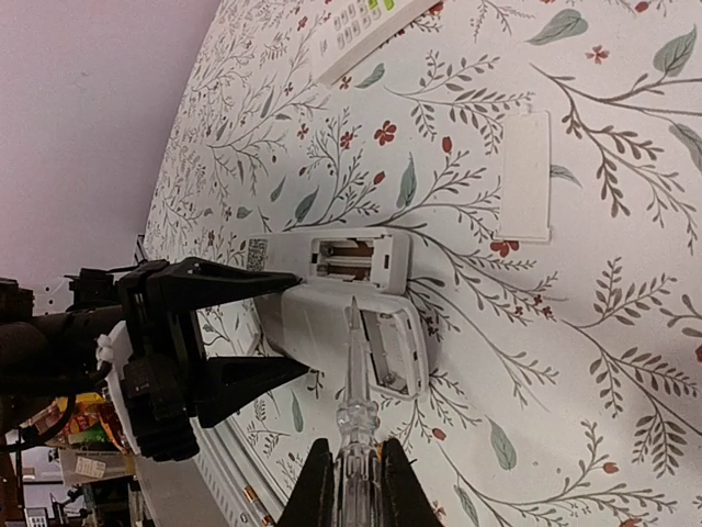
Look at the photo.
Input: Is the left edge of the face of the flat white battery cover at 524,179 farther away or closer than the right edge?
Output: farther away
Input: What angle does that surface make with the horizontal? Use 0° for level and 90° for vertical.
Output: 1 deg
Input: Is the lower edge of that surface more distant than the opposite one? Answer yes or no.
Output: no
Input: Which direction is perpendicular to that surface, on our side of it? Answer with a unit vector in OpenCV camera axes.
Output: [-0.71, -0.10, -0.70]
